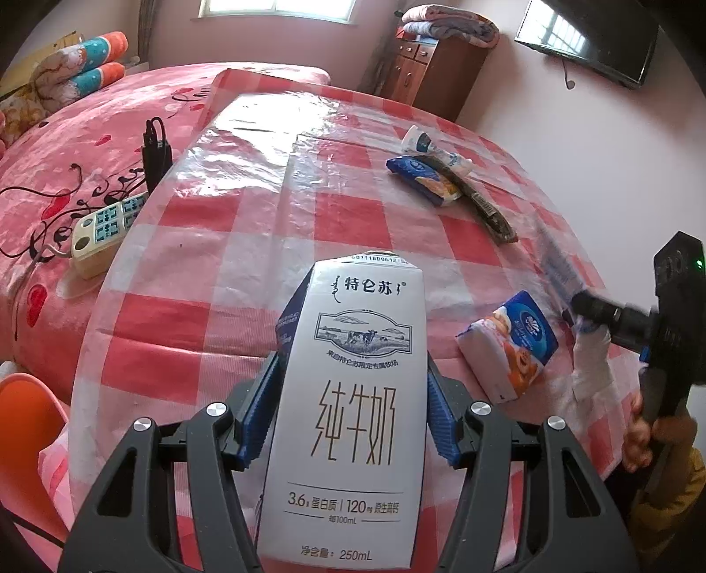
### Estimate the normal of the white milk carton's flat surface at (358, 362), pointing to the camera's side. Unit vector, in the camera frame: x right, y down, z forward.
x=0.09, y=-0.59, z=-0.81

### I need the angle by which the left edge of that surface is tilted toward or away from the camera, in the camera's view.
6° toward

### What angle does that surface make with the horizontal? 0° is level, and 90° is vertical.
10°

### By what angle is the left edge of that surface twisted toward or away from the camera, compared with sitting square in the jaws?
3° toward

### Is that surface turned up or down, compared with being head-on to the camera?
up

